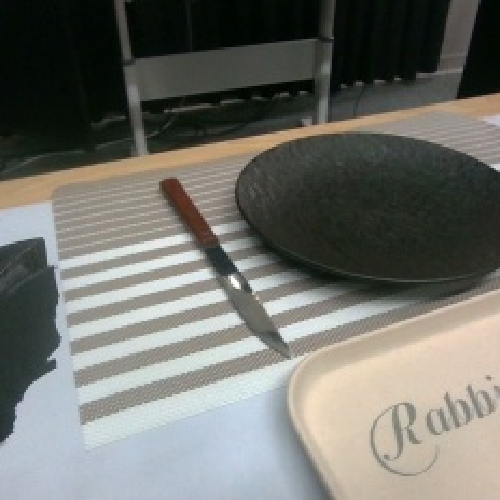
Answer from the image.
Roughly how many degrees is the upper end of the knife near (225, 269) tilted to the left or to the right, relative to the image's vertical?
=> To the left by 33 deg.
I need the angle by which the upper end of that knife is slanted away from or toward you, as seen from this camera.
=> Away from me by 45 deg.
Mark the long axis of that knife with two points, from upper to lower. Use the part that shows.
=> (166, 178) and (285, 361)
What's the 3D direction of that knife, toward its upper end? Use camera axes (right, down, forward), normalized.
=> x=-0.44, y=-0.59, z=0.67
